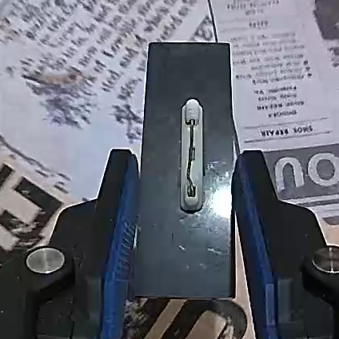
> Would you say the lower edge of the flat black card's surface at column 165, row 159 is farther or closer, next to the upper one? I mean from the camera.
Closer
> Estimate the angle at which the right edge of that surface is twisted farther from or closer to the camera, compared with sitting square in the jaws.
Farther by 1°
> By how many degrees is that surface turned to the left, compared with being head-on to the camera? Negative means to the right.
0
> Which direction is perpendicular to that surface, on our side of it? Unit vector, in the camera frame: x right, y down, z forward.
[0.01, -0.35, -0.94]
